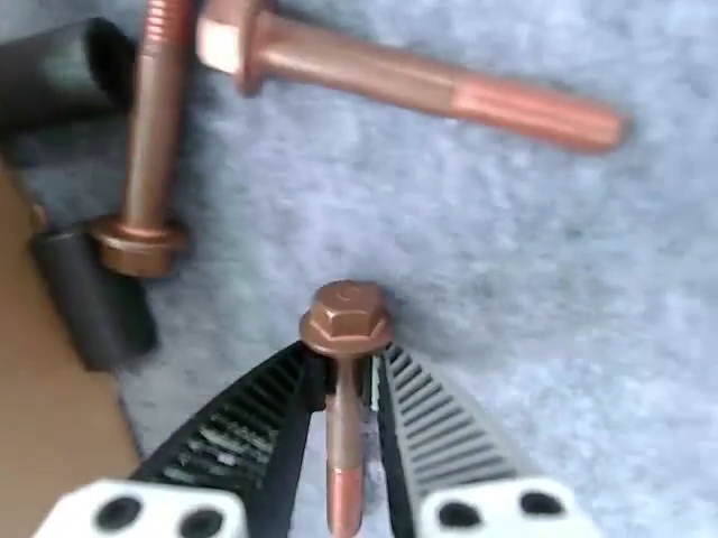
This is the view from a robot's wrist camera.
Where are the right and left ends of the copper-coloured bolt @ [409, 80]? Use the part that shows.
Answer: [623, 133] and [197, 27]
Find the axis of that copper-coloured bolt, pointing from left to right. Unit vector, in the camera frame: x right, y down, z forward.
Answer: [0.97, 0.25, -0.01]
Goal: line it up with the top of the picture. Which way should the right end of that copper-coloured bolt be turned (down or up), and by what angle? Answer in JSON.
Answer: {"turn": "up", "degrees": 14}
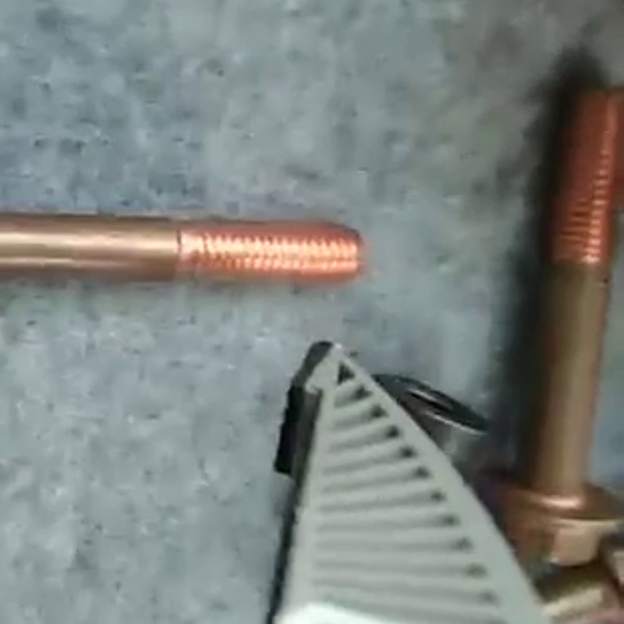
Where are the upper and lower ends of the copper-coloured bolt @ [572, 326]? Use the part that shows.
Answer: [599, 89] and [544, 566]
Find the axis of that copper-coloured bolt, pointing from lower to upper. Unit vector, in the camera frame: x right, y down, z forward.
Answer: [0.08, -0.97, -0.23]
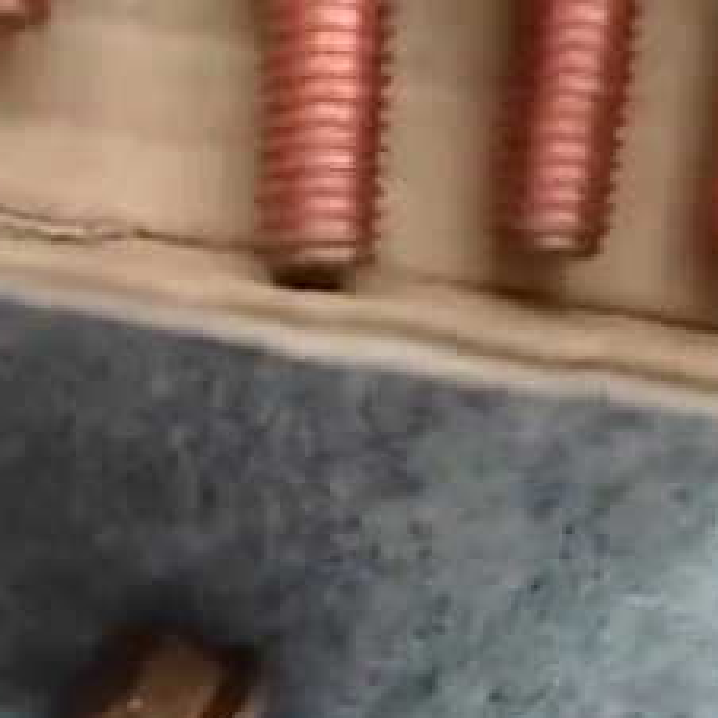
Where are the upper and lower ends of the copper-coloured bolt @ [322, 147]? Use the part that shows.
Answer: [323, 1] and [322, 284]
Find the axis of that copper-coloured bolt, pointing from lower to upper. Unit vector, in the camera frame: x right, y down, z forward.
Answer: [0.00, -1.00, -0.06]
